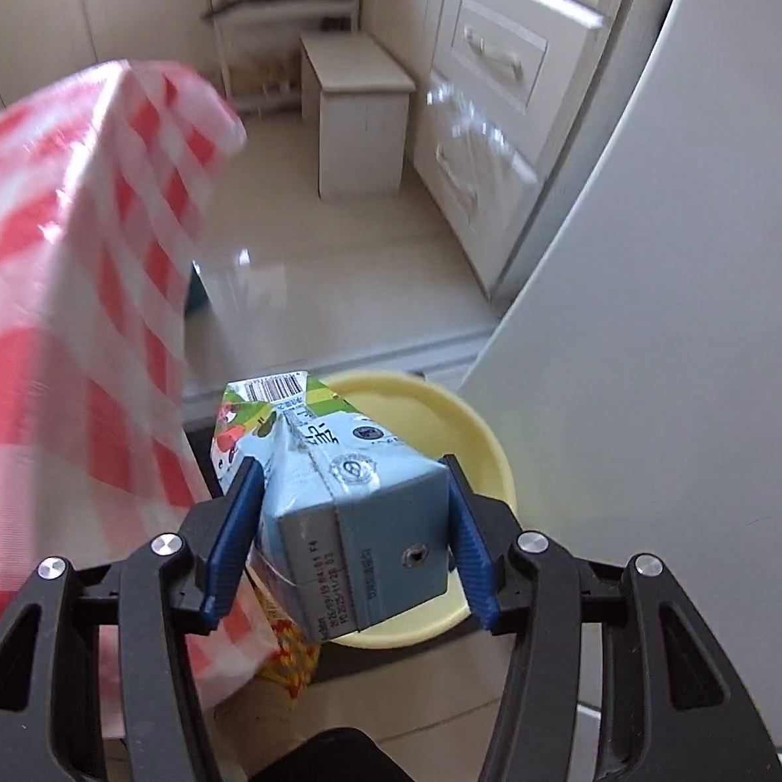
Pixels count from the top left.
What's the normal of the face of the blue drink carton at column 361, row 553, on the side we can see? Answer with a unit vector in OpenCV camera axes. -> x=0.34, y=0.12, z=-0.93
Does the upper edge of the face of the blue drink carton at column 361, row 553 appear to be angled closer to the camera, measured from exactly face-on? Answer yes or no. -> yes
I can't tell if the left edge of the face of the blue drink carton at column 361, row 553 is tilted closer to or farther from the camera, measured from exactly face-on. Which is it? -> closer
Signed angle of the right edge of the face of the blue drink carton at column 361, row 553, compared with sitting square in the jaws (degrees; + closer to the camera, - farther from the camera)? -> -14
